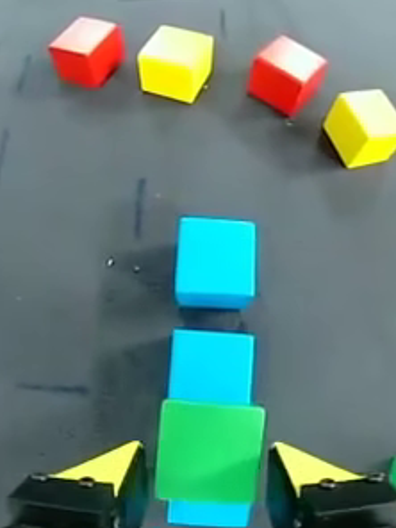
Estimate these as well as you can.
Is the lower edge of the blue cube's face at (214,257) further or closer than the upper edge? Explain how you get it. Normal (right, down, forward): [0.03, -0.30, -0.95]
Result: closer
